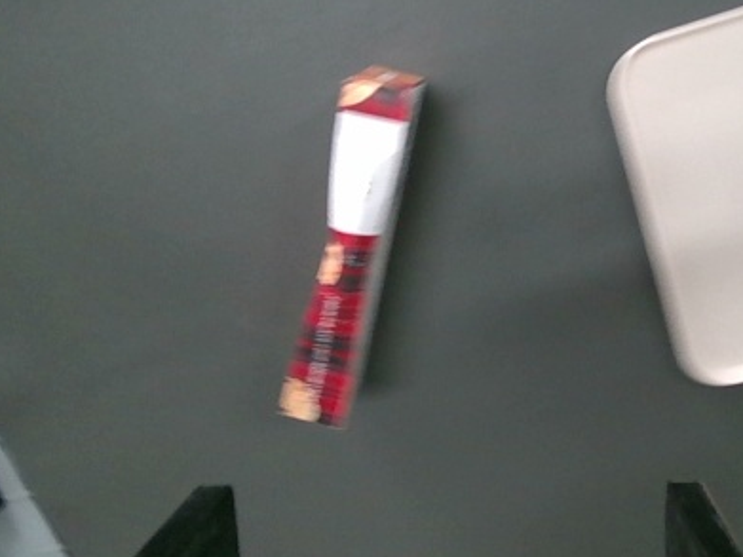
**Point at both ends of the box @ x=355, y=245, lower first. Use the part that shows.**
x=317, y=423 and x=392, y=70

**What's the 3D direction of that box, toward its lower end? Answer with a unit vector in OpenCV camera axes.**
x=-0.20, y=0.92, z=0.35

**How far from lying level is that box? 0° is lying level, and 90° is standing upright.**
2 degrees

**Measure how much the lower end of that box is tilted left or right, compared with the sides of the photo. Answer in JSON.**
{"direction": "left", "degrees": 12}

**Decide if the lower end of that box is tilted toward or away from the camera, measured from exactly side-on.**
away

